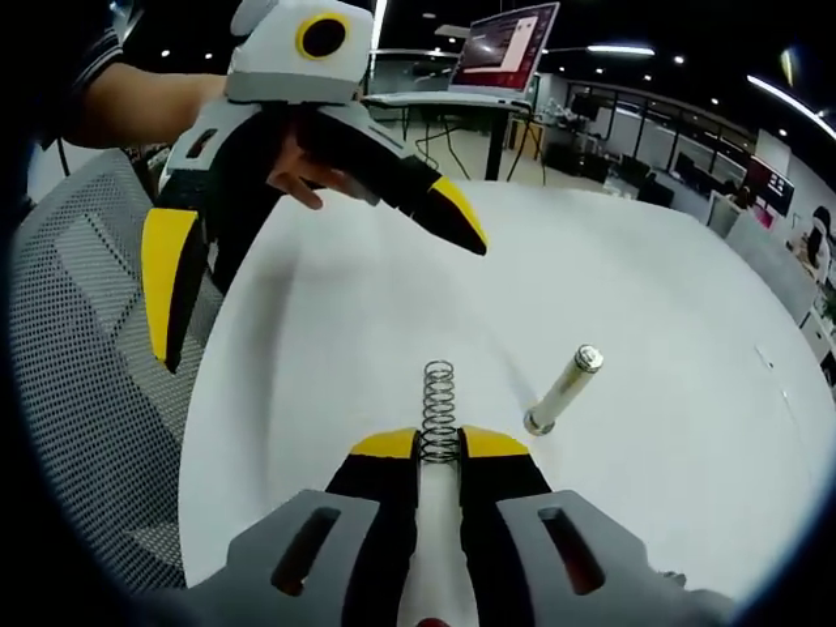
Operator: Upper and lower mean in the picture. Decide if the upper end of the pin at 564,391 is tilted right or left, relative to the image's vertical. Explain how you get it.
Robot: Ends: upper 596,349; lower 528,430
Result: Right.
